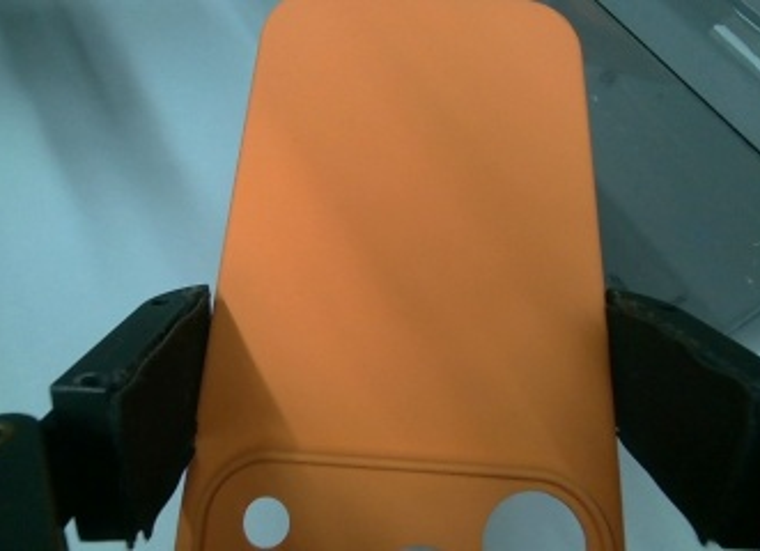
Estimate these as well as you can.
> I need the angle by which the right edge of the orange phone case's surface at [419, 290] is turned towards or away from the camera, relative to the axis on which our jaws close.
0°
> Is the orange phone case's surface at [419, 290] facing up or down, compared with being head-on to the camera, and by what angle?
13° up
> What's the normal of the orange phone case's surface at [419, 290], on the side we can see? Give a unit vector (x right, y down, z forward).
x=0.06, y=-0.25, z=-0.97
